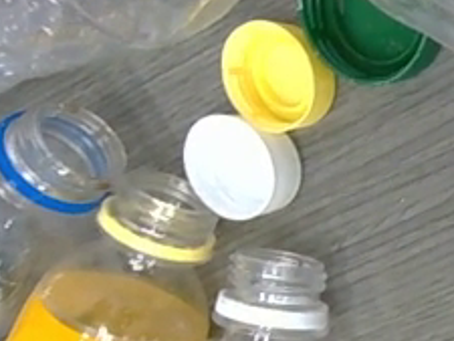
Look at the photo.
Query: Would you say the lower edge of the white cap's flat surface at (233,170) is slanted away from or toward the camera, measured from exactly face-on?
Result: away
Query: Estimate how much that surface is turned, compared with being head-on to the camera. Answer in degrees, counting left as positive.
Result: 35
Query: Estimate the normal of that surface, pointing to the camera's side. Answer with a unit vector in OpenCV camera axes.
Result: (-0.58, 0.14, -0.80)
